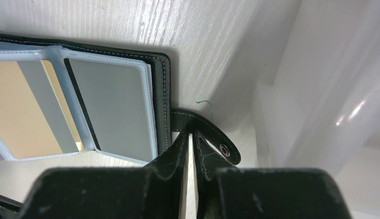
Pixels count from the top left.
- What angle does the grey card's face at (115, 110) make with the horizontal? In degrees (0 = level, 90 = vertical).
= 1°
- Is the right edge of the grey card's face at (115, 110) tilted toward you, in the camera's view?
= Yes
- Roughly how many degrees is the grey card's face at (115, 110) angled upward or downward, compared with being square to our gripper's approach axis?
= Up by 16°
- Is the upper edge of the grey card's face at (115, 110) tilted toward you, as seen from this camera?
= Yes
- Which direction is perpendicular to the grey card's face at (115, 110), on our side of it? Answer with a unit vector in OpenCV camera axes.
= (-0.20, 0.56, -0.80)
